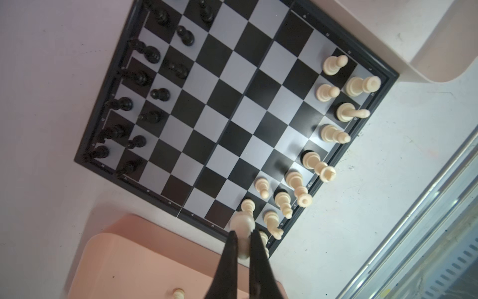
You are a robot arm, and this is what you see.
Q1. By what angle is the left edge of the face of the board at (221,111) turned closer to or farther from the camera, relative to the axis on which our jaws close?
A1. 0°

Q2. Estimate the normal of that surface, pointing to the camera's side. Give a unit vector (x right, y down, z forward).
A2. (0.01, 0.23, -0.97)

